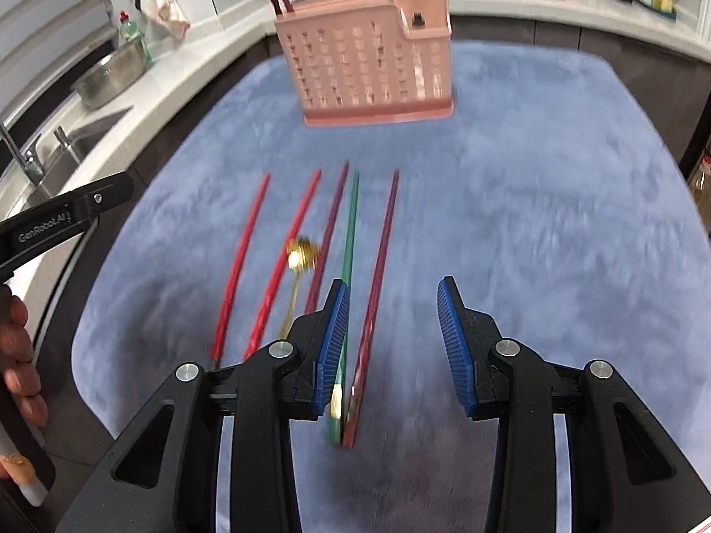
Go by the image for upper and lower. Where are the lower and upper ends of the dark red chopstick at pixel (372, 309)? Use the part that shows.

(347, 447) and (397, 169)

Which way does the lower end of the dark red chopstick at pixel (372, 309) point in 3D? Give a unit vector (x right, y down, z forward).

[-0.20, 0.86, -0.47]

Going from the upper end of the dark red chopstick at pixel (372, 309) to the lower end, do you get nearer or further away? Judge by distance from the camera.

Nearer.

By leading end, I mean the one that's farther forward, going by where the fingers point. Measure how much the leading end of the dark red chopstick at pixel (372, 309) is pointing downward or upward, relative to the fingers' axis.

36° up.

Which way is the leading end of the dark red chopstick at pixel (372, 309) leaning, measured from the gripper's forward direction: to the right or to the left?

Right.

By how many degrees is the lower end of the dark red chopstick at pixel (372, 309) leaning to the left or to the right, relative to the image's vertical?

10° left.

